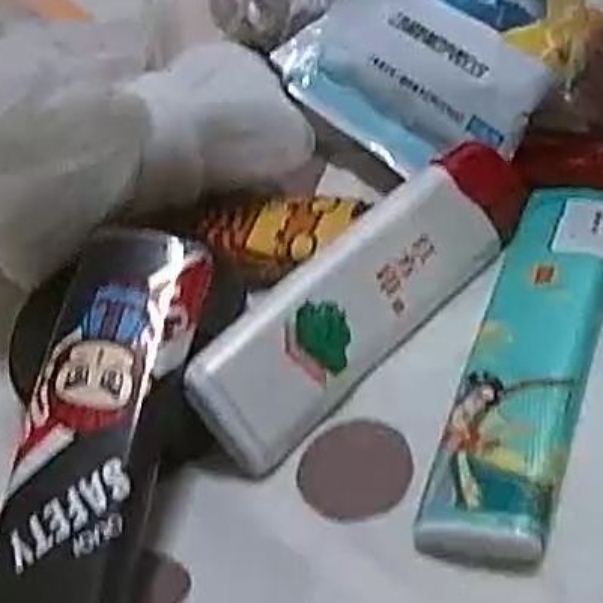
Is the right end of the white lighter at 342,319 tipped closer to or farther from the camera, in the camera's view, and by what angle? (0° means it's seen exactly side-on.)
27 degrees farther from the camera
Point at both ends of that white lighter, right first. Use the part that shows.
473,198 and 218,447
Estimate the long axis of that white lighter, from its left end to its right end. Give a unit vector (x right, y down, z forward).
(0.67, -0.61, 0.41)
